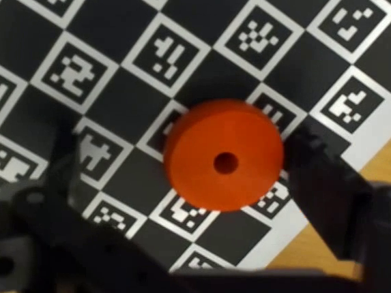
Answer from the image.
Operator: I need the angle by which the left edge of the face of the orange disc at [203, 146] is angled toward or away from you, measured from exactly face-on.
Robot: 15 degrees toward
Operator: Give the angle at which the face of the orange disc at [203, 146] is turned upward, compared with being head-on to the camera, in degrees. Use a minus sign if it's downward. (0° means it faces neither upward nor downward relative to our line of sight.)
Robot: -28
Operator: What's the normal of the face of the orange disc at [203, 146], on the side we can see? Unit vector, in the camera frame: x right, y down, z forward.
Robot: (0.21, 0.46, -0.86)
